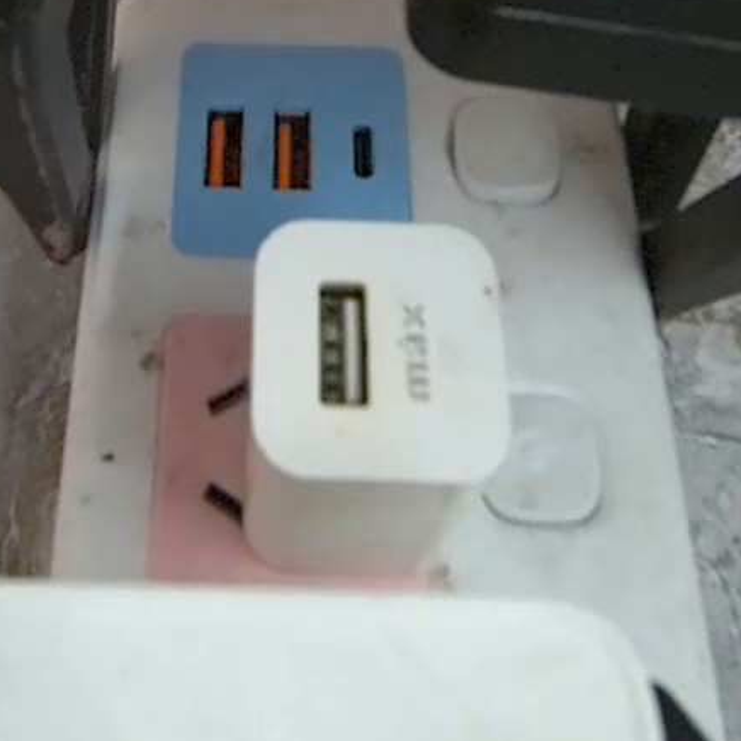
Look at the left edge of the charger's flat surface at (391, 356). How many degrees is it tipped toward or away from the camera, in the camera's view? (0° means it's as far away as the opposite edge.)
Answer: Toward by 8 deg
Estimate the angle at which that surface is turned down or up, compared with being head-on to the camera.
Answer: Up by 18 deg
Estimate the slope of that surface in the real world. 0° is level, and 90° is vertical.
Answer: 5 deg
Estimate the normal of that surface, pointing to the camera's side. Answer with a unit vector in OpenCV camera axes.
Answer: x=0.11, y=-0.29, z=-0.95
